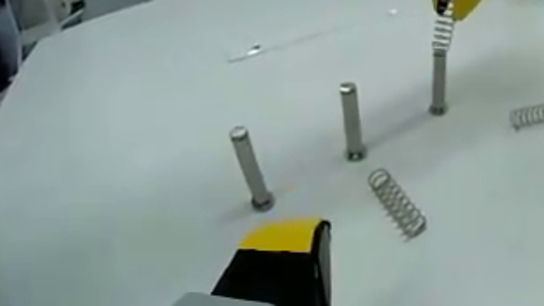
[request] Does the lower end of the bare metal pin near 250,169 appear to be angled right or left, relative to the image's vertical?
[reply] right
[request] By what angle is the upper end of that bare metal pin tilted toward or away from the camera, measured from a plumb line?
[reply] 1° toward
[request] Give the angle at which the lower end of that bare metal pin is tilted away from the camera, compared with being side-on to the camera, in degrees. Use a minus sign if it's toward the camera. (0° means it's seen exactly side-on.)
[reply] 38
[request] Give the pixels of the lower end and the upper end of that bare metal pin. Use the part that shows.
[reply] 266,210 and 236,127
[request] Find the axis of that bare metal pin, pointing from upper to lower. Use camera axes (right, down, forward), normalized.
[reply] x=0.22, y=0.78, z=0.58
